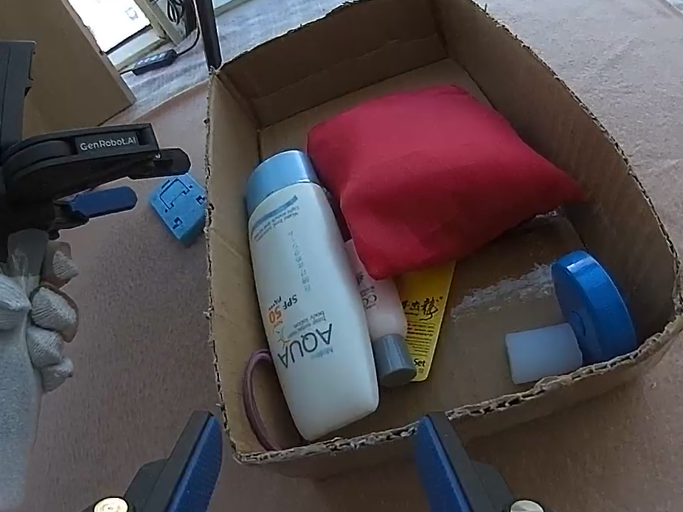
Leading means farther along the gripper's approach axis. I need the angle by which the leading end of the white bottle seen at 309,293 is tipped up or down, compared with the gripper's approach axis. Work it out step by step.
Ends: upper 277,153; lower 342,433
Axis, lower to upper (right, down, forward): x=-0.23, y=-0.79, z=0.57
Fingers: x=-0.05, y=-0.15, z=0.99
Result: 45 deg up.
